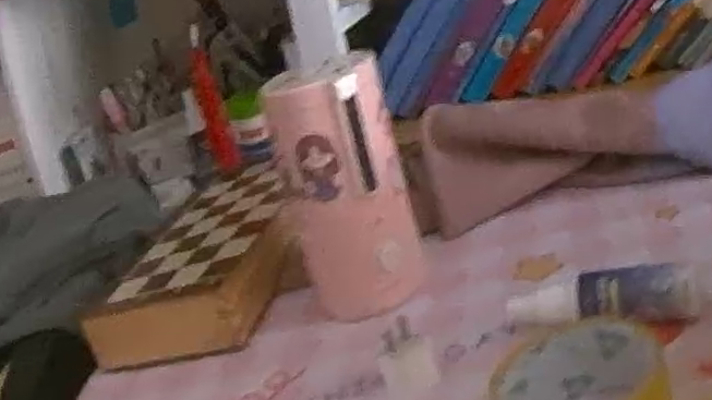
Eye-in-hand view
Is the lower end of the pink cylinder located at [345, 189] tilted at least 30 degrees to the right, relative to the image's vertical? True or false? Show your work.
Ends: lower [380, 314]; upper [317, 63]
Result: false

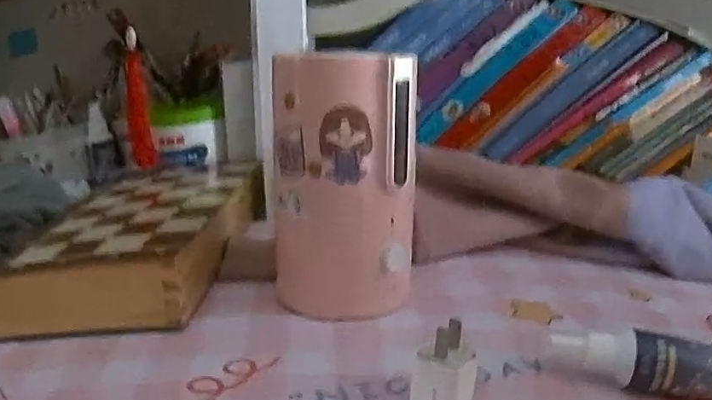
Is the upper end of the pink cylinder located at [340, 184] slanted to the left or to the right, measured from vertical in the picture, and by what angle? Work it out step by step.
Ends: upper [332, 52]; lower [348, 319]
Result: to the left by 3 degrees

